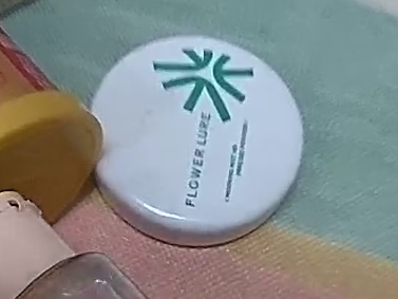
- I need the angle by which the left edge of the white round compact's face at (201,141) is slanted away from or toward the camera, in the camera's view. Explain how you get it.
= Normal (right, down, forward): x=0.12, y=-0.41, z=-0.91
Result: toward by 8°
